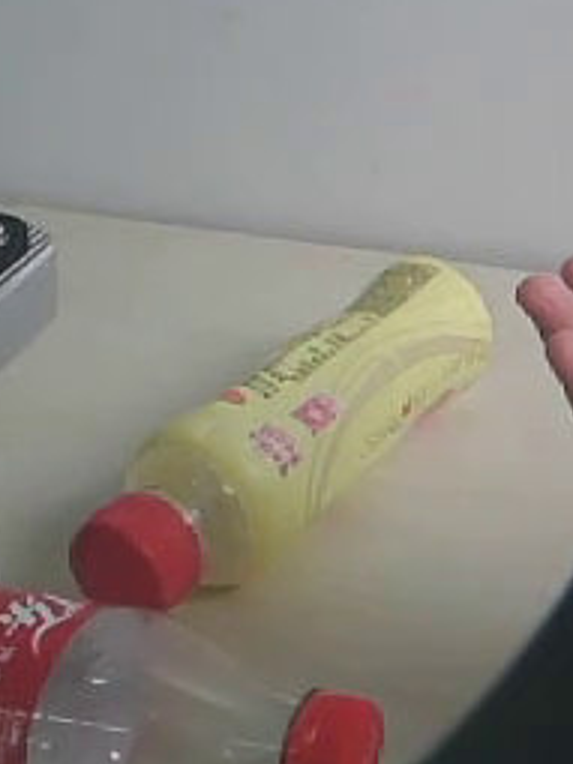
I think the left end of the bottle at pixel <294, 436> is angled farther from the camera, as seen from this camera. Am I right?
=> No.
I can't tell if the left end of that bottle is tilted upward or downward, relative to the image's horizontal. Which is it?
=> Down.
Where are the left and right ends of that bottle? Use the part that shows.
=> <90, 598> and <477, 291>
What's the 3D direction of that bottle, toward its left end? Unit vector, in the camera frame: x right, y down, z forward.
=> (-0.60, 0.45, -0.66)
